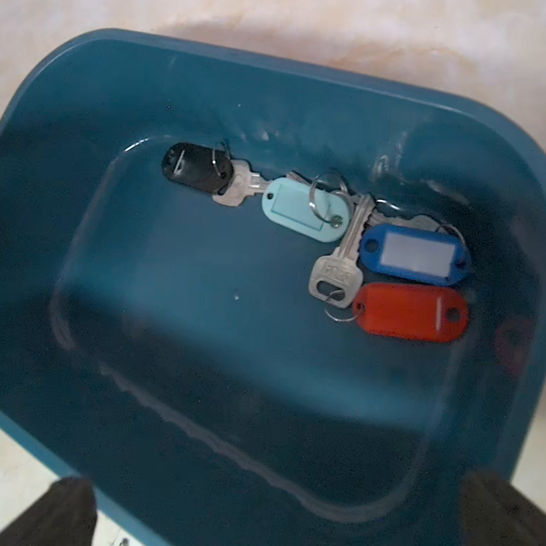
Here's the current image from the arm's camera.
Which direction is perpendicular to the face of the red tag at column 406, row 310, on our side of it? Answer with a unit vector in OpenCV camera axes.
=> x=-0.26, y=-0.20, z=-0.94
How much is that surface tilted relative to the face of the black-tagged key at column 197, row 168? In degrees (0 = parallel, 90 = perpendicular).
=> 1°
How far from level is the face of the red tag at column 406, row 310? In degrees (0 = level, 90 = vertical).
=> 3°
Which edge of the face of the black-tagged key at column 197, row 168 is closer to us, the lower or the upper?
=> Lower
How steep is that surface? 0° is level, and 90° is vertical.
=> 3°
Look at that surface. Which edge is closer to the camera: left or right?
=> Right
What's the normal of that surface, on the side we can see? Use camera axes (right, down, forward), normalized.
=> x=-0.29, y=-0.19, z=-0.94
